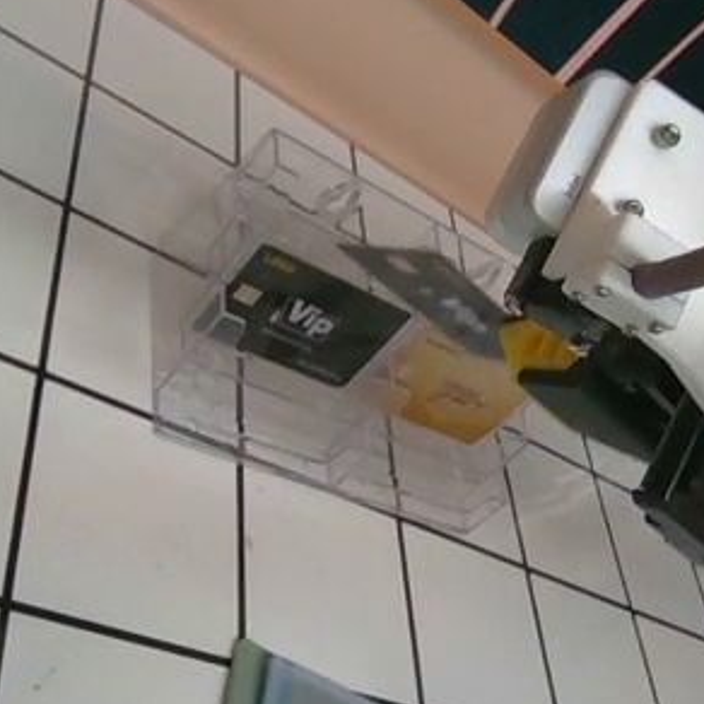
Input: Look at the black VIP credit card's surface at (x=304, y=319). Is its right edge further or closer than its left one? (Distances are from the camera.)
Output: further
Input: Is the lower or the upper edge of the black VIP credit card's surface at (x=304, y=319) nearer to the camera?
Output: upper
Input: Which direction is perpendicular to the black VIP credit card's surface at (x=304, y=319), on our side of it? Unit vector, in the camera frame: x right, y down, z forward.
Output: [0.25, 0.67, -0.70]
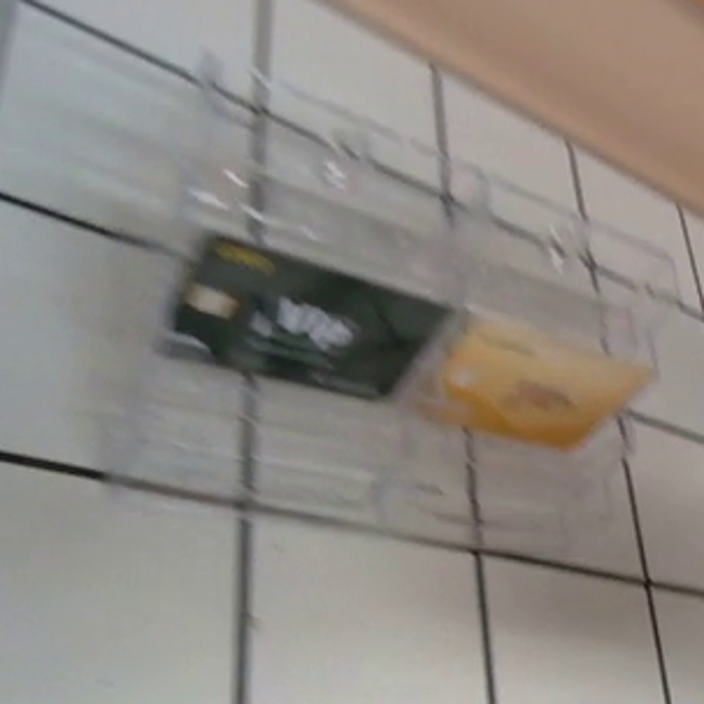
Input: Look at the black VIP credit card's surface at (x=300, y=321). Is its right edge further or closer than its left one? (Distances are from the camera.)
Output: further
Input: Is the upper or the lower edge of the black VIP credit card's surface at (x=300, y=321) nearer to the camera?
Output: upper
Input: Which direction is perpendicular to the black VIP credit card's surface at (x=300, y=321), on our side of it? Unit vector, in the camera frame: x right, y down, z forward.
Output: [0.17, 0.70, -0.69]
